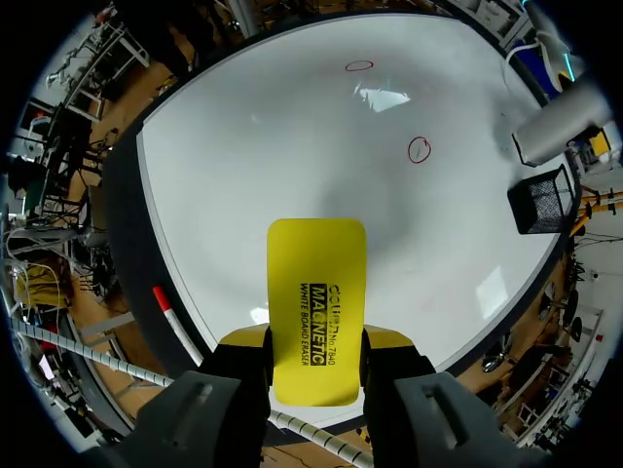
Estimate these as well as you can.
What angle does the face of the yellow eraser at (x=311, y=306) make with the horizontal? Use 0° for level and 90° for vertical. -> 8 degrees
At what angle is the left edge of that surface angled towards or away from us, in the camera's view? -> 1 degree towards
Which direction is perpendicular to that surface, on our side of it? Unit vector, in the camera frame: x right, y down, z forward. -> [0.01, -0.14, -0.99]
